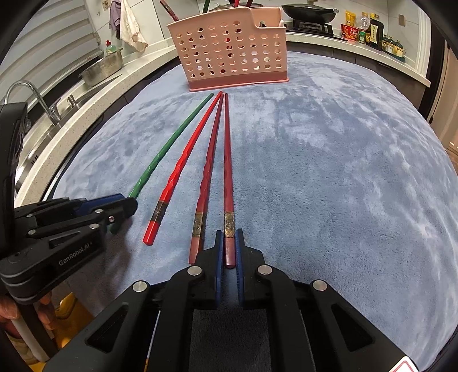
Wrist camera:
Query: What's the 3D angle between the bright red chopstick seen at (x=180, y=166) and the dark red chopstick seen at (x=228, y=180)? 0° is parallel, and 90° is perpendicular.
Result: 14°
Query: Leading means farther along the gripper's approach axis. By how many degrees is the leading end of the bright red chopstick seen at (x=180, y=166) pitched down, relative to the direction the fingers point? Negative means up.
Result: -44
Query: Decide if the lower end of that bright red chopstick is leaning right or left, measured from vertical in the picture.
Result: left
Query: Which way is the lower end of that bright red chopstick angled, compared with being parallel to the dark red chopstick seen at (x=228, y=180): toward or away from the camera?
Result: away
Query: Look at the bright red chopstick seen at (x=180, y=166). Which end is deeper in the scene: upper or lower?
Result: upper
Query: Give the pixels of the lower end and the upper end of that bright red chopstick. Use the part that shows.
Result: (x=146, y=244) and (x=221, y=91)
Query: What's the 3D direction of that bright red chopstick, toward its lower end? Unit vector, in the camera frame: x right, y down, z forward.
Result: (-0.22, 0.82, -0.54)
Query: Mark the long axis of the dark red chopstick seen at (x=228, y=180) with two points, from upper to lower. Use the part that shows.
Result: (x=226, y=93) and (x=230, y=268)
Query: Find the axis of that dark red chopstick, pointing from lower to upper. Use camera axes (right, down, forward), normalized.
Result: (-0.02, -0.80, 0.60)
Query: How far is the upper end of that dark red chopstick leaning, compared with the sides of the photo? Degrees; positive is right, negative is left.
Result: -1
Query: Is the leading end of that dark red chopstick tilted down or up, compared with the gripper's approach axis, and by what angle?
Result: up by 40°
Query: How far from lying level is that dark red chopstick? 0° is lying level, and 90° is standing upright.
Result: 1°
